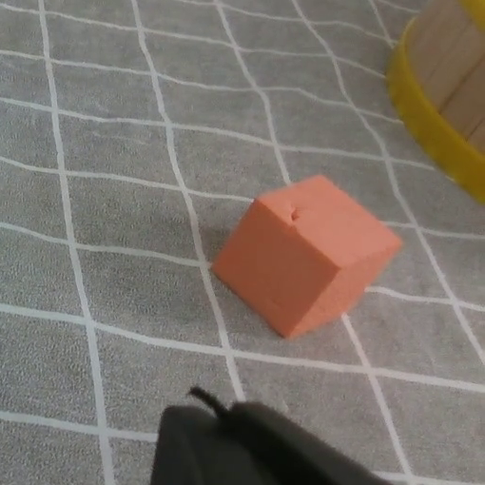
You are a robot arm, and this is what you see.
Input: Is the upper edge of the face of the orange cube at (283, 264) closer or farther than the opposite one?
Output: closer
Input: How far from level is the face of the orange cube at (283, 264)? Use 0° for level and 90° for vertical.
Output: 90°
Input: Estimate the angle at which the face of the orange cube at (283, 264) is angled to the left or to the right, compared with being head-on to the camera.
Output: to the left by 37°
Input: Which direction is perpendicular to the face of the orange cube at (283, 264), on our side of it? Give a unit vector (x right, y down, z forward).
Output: [-0.61, 0.24, -0.76]
